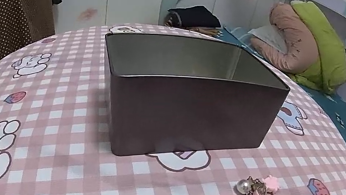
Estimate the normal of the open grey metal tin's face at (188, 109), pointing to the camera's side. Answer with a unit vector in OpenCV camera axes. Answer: (0.27, 0.54, -0.79)
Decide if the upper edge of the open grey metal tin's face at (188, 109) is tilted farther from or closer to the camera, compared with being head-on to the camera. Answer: closer to the camera
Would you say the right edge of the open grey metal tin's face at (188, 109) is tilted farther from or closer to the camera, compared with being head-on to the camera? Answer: farther from the camera
